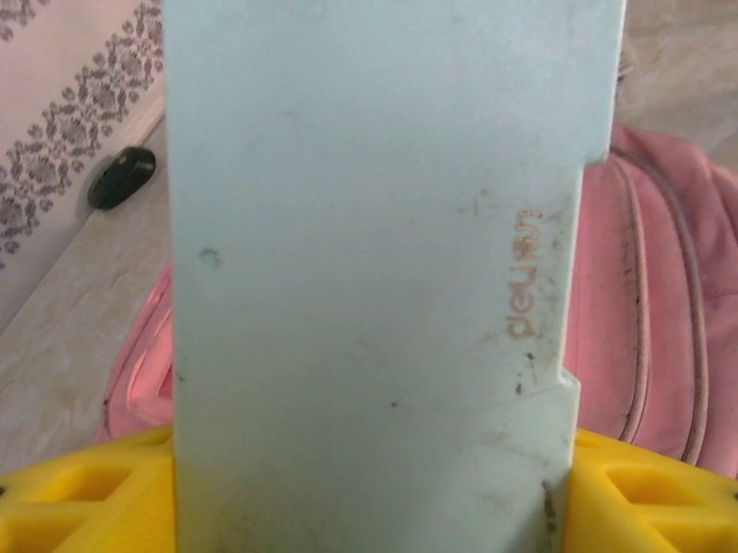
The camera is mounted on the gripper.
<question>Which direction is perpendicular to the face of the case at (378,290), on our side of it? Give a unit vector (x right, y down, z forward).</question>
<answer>[-0.02, 0.10, -0.99]</answer>
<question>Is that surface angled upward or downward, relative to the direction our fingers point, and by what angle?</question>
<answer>20° up</answer>
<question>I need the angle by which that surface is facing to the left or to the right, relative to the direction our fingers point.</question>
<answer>2° left</answer>
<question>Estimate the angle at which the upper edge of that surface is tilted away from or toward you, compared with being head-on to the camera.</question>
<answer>8° toward</answer>
